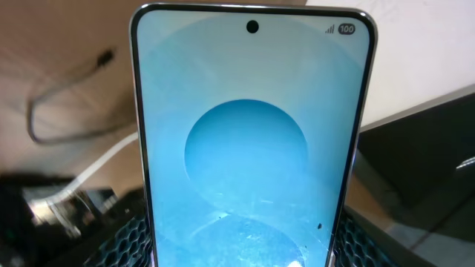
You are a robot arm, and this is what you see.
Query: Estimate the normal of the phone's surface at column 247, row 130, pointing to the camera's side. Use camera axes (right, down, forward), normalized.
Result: [-0.04, 0.30, -0.95]
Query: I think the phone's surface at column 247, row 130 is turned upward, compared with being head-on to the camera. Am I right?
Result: no
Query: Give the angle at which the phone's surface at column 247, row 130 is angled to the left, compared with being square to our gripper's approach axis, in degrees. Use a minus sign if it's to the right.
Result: 2
